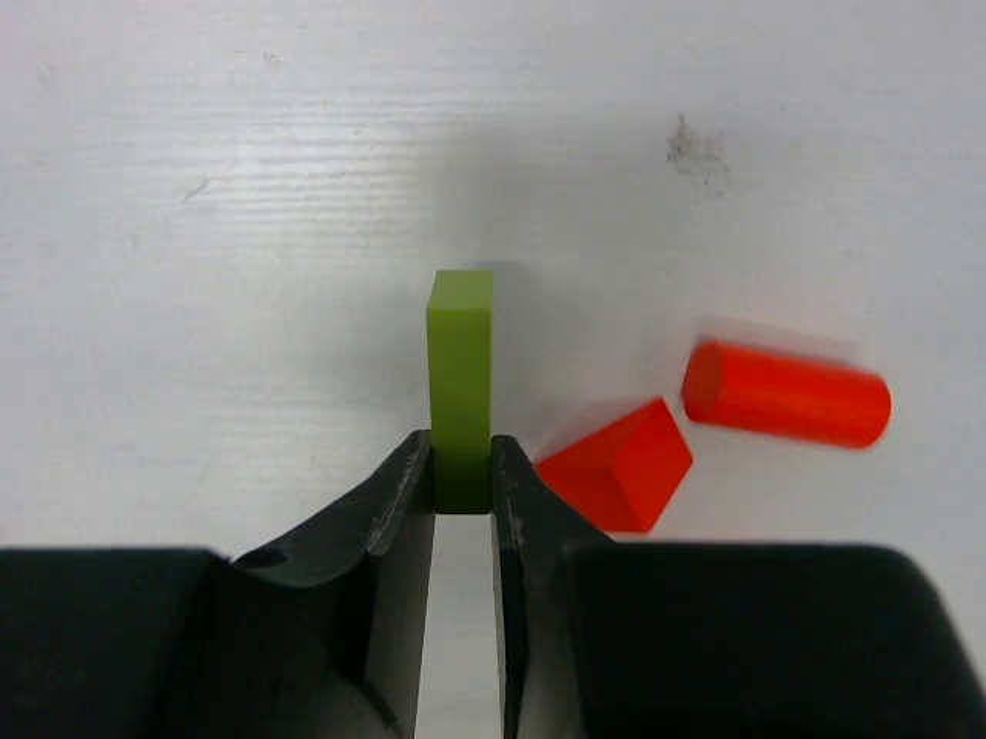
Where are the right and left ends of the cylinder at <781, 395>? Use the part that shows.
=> <889, 417> and <685, 375>
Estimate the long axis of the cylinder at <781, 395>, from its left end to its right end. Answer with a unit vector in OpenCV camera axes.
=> (0.98, 0.19, 0.07)
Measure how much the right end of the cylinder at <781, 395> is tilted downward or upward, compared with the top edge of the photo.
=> down by 11 degrees
